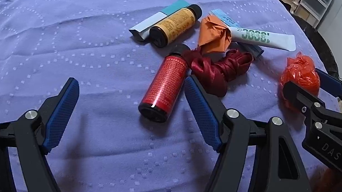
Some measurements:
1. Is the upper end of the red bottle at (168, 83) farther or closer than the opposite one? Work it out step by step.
Ends: upper (185, 45); lower (149, 119)
Axis, lower to upper (right, down, forward): x=0.37, y=-0.81, z=0.45
Result: farther
